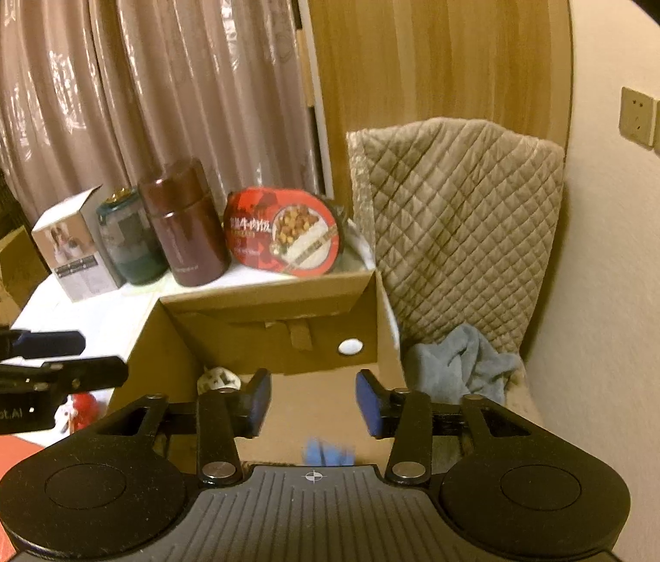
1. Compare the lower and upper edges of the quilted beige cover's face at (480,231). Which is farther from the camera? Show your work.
Normal (right, down, forward): x=0.00, y=0.51, z=-0.86
Result: The lower edge
